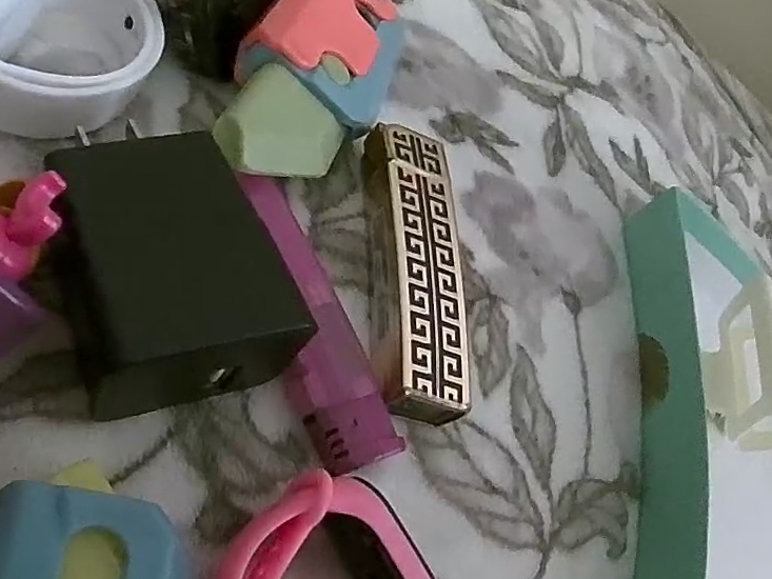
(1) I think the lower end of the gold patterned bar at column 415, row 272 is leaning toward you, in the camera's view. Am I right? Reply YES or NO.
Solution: YES
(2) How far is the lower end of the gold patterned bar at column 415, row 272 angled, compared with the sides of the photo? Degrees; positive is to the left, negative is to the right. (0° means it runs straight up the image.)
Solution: -5
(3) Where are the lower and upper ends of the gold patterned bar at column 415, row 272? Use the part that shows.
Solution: column 420, row 424 and column 396, row 122
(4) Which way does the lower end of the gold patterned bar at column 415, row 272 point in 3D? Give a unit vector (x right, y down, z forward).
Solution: x=0.02, y=0.87, z=-0.49
